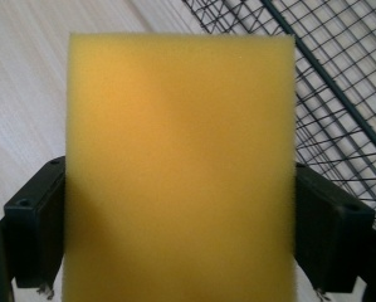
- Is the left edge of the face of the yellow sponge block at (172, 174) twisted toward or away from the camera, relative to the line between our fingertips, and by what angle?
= away from the camera by 1 degree
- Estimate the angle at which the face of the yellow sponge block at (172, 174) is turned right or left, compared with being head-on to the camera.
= right by 5 degrees
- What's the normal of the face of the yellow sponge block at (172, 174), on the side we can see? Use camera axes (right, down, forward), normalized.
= x=0.14, y=0.04, z=-0.99
